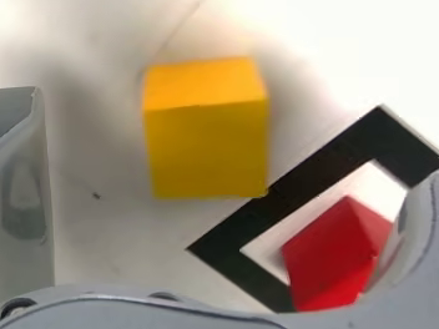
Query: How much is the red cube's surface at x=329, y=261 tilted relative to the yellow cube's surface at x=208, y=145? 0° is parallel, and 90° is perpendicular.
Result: 88 degrees
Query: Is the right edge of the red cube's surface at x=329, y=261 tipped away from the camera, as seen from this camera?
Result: no
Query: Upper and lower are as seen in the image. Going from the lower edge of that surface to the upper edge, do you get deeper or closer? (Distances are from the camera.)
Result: deeper
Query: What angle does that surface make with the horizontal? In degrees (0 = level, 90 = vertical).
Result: 88 degrees
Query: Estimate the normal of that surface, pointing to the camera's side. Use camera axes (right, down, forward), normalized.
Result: x=-0.79, y=-0.50, z=-0.36
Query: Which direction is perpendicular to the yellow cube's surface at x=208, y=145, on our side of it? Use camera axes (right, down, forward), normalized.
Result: x=0.08, y=0.53, z=-0.84
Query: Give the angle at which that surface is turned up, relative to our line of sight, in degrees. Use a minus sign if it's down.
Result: -30
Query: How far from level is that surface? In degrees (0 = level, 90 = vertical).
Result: 1 degree
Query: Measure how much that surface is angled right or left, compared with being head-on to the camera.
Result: 4 degrees right
